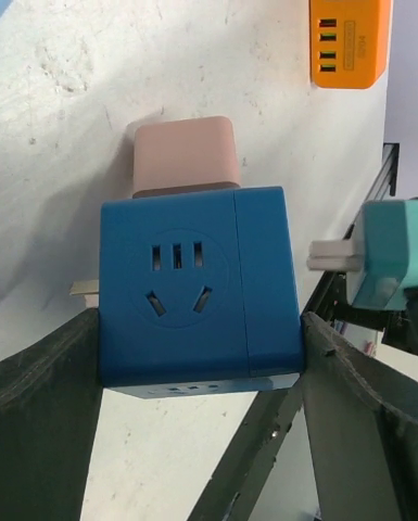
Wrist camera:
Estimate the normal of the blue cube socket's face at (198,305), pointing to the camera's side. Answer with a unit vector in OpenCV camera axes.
[-0.08, -0.38, -0.92]
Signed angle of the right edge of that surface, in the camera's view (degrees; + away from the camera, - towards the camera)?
-6
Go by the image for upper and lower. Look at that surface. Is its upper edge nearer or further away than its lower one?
Further away
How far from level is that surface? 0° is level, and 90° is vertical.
73 deg
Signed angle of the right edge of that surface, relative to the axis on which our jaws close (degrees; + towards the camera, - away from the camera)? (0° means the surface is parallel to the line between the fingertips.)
3
